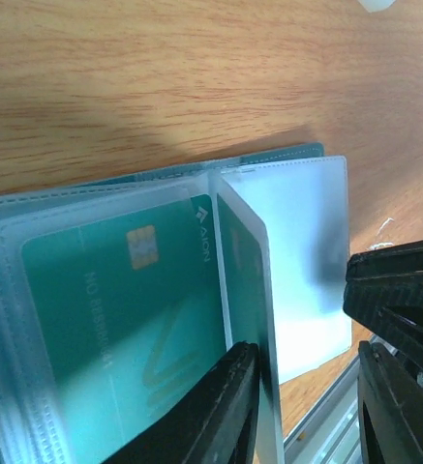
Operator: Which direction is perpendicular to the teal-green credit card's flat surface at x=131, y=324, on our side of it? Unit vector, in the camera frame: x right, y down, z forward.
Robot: x=0.66, y=0.17, z=-0.73
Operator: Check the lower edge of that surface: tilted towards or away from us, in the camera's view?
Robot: Away
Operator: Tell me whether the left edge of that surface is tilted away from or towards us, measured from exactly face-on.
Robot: Towards
